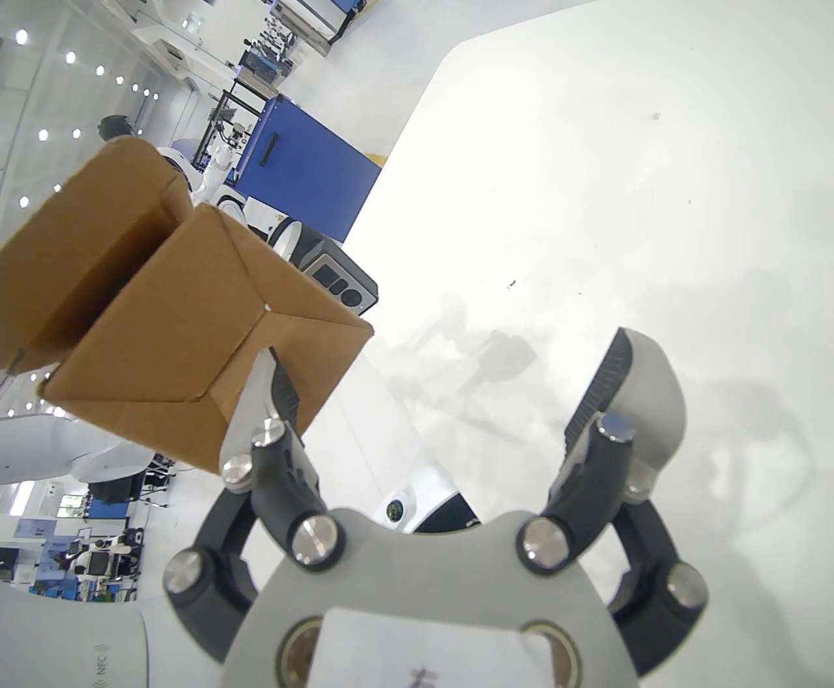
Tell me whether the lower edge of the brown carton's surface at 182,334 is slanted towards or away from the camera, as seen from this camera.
away
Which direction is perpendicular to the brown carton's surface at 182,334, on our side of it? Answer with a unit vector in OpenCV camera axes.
[0.68, 0.32, -0.66]
